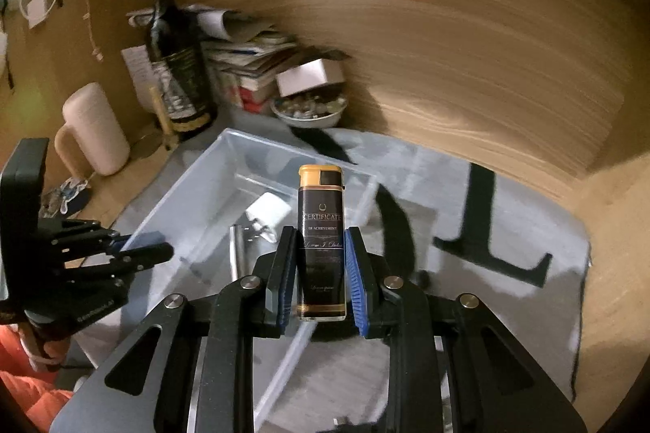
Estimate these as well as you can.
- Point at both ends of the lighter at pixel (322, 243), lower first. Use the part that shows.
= (321, 321) and (322, 164)
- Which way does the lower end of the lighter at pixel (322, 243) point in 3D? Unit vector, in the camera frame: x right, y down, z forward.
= (0.00, 0.97, -0.24)
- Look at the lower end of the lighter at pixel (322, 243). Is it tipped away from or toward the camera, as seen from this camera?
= toward
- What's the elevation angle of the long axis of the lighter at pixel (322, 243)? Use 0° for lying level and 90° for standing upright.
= 19 deg
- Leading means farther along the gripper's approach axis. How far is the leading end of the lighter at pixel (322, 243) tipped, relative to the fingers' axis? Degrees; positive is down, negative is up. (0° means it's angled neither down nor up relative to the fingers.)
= -52
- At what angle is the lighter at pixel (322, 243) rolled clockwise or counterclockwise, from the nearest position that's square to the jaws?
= clockwise by 1 deg
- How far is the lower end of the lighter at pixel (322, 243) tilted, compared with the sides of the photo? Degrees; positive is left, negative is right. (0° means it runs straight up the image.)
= 0
